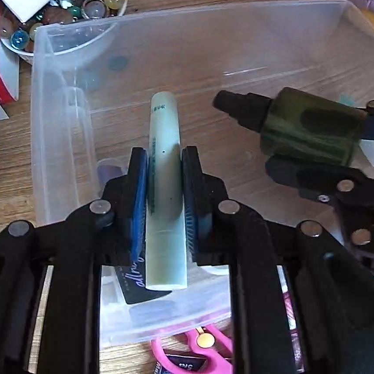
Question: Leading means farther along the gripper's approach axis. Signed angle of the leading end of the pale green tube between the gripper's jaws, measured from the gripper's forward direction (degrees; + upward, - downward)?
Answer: 37

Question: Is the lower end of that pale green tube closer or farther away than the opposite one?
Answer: closer

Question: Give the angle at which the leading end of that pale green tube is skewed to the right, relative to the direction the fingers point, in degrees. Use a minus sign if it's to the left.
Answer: -1

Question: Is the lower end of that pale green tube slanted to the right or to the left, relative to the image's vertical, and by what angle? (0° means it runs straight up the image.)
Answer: to the right by 1°

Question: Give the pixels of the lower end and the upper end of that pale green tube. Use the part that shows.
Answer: 166,290 and 164,91

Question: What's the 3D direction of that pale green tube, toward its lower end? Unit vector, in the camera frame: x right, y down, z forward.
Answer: [0.05, 0.96, -0.29]

